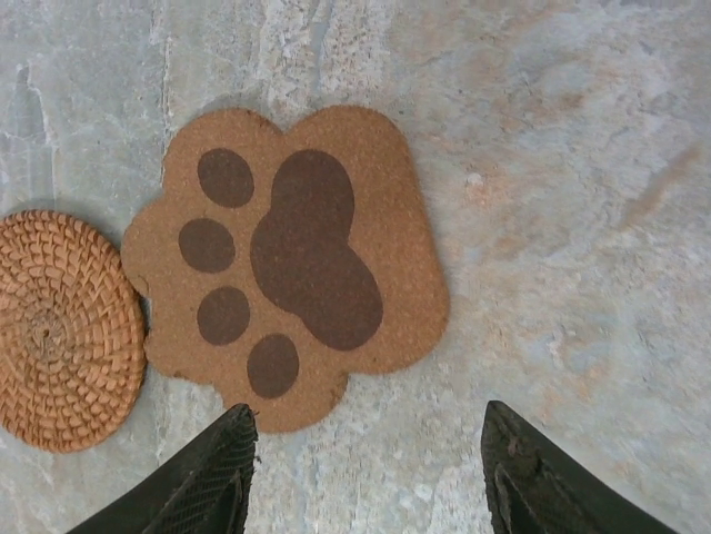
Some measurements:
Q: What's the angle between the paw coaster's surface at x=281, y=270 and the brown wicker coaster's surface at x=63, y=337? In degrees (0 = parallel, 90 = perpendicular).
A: 1°.
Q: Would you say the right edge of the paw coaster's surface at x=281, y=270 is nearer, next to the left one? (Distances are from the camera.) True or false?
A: True.
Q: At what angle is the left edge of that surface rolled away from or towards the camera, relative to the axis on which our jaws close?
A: Away by 15°.
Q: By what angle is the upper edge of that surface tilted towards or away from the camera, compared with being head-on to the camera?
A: Towards by 5°.
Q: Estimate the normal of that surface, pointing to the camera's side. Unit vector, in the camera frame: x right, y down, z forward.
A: x=-0.28, y=0.07, z=-0.96
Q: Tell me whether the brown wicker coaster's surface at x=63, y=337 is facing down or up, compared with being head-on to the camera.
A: Down.
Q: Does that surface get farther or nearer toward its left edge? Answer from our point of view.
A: Farther.
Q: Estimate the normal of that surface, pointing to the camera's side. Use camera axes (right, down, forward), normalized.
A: x=-0.30, y=0.08, z=-0.95
